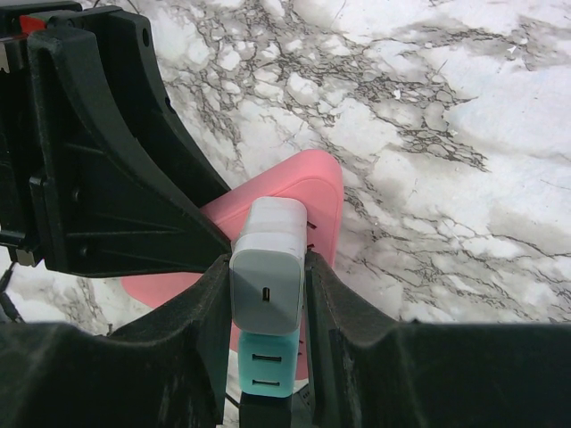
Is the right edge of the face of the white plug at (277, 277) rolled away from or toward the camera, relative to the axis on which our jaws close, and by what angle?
3 degrees toward
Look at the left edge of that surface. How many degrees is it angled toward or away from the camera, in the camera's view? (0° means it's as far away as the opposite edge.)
6 degrees away
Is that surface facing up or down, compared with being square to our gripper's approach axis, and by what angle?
29 degrees up
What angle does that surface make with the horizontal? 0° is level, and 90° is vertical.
37 degrees
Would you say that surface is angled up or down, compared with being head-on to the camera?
down
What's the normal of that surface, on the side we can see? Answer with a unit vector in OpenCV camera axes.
x=-0.06, y=0.35, z=-0.93
